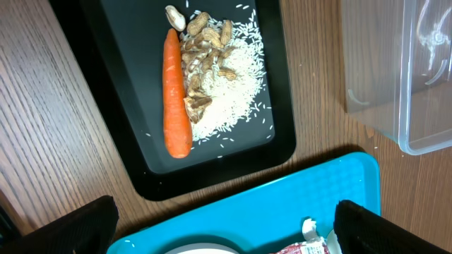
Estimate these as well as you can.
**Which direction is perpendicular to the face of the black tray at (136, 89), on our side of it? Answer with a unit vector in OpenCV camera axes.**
x=0.18, y=0.34, z=-0.92

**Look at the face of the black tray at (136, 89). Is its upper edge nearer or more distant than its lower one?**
Nearer

